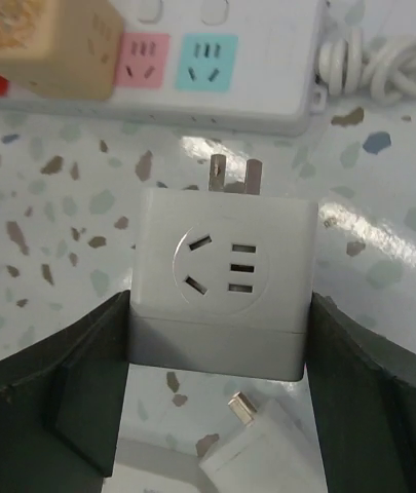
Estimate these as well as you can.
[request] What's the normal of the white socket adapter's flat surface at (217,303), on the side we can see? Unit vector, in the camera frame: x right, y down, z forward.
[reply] x=-0.10, y=-0.06, z=-0.99
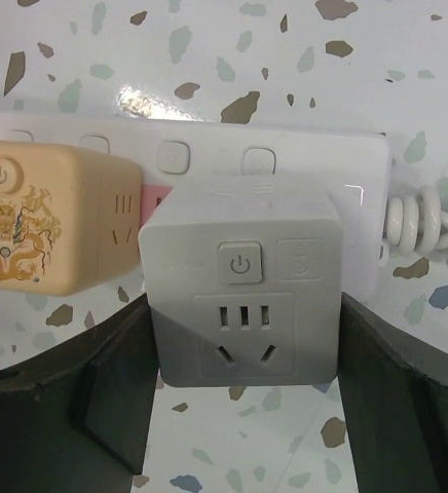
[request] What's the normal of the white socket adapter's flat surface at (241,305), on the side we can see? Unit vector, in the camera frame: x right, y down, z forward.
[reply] x=-0.08, y=0.29, z=-0.95
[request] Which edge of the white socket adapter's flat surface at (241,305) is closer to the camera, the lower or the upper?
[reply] Upper
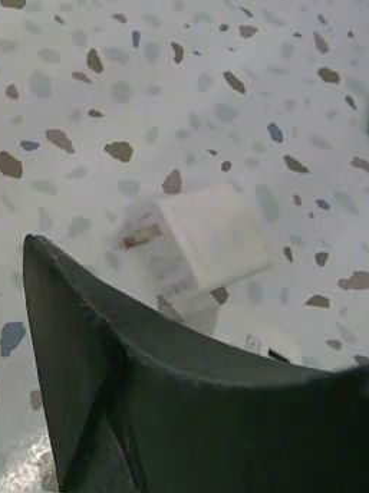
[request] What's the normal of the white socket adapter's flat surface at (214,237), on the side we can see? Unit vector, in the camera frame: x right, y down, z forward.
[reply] x=0.58, y=-0.33, z=-0.75
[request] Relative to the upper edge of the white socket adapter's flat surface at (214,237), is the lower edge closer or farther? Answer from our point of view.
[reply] Closer
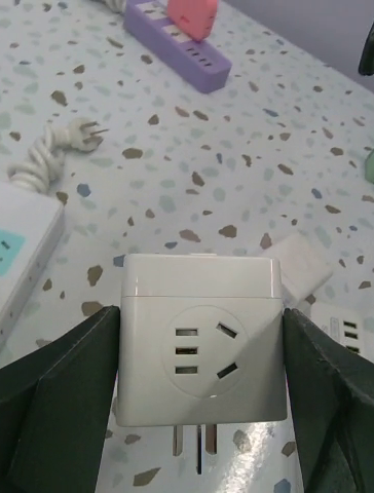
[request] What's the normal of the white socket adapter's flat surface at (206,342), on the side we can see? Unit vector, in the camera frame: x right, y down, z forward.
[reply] x=0.05, y=-0.25, z=-0.97
